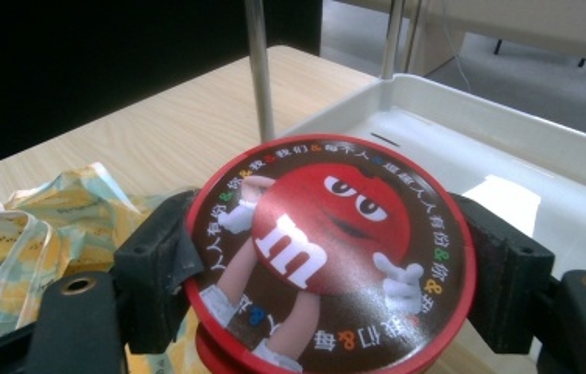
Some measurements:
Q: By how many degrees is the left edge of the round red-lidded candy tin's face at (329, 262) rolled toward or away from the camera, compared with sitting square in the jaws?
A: 0°
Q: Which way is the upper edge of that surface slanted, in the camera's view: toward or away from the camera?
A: away from the camera
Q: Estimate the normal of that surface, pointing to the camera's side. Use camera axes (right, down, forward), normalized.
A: (0.02, -0.62, -0.79)
